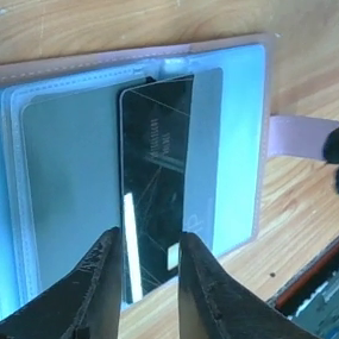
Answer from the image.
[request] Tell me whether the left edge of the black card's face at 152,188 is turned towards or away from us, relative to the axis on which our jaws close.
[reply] Towards
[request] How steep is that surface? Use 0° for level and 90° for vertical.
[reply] 2°
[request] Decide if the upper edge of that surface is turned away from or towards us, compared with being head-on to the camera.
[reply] Towards
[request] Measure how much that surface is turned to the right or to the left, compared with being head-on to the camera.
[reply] Right by 45°
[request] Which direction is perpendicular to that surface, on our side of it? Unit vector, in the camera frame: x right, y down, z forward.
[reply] (0.69, 0.30, -0.65)
